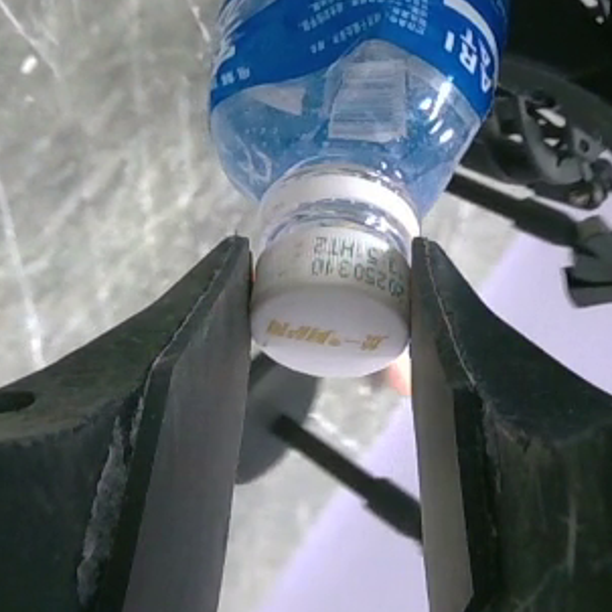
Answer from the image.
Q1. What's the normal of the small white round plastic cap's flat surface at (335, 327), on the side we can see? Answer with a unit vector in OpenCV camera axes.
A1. [-0.06, 0.73, -0.68]

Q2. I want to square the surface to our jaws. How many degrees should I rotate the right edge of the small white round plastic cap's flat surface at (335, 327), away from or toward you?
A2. 0°

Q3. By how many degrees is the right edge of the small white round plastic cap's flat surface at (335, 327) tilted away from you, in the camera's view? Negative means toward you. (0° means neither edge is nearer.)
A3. -3

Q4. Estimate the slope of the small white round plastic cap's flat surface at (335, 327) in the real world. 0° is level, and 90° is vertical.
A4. 53°

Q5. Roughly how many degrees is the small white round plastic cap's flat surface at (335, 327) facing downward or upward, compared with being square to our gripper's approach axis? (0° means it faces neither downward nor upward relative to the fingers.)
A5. 13° upward

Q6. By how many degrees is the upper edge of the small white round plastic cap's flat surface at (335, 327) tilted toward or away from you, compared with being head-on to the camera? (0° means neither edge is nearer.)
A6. 48° toward me

